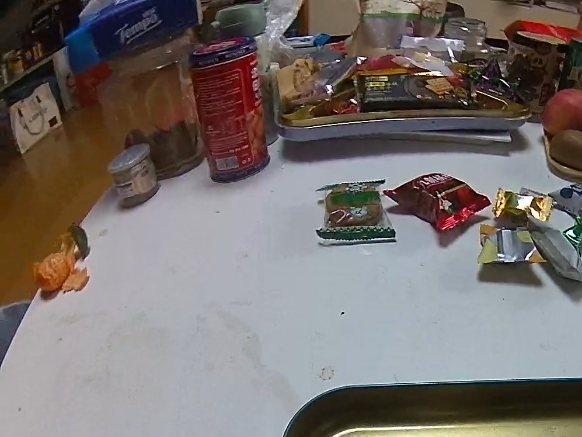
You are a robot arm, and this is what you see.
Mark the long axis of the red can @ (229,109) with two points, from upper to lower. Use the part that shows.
(224,38) and (239,180)
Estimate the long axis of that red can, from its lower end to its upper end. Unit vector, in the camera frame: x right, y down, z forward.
[-0.12, -0.83, -0.55]
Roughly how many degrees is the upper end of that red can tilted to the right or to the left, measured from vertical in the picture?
left by 6 degrees
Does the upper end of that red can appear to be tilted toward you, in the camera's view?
yep
